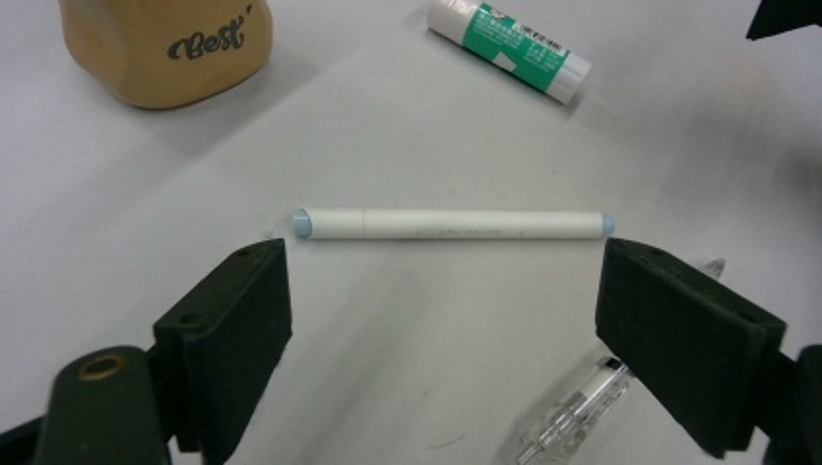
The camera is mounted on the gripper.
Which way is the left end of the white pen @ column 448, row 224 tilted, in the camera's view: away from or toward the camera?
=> toward
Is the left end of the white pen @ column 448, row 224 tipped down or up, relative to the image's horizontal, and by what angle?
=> 0°
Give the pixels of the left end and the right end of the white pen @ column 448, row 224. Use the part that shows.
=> column 293, row 224 and column 613, row 225
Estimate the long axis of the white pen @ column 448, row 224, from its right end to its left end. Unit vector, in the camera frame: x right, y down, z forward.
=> x=-0.97, y=0.00, z=-0.23
